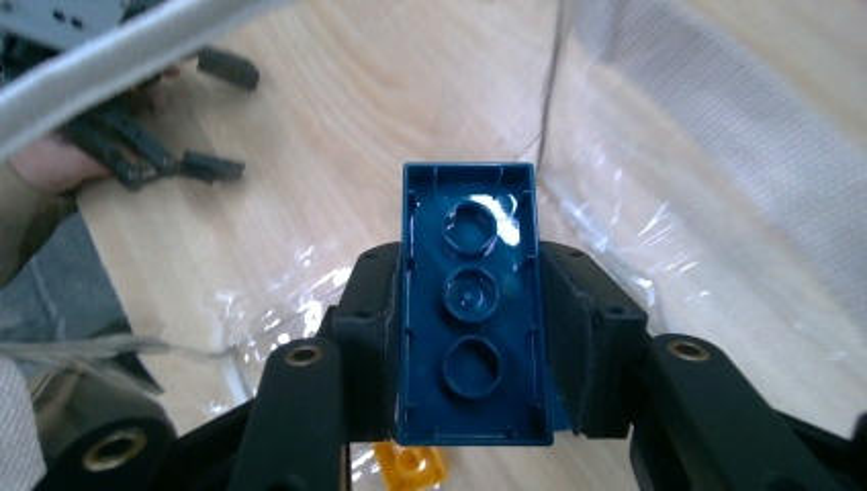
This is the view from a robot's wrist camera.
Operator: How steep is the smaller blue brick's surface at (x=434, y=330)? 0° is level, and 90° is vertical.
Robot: 8 degrees
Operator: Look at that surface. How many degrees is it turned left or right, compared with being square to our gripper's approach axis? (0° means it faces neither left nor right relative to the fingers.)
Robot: left by 2 degrees
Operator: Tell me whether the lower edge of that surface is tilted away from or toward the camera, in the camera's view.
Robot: toward the camera
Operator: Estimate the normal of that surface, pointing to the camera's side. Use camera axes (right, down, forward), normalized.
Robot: [-0.02, -0.34, -0.94]
